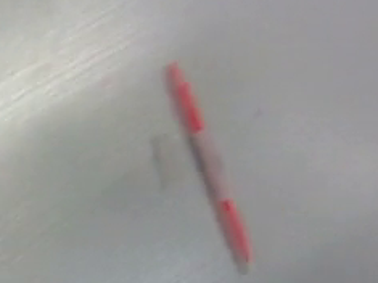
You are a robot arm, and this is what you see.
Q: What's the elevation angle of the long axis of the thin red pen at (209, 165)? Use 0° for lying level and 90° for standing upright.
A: 1°.
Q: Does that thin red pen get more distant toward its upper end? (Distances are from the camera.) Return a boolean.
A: False
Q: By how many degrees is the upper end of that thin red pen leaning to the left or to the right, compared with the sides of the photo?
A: To the left by 20°.
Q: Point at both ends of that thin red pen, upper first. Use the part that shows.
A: (171, 63) and (247, 265)
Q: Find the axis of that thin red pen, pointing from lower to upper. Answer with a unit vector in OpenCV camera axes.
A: x=-0.36, y=-0.92, z=-0.15
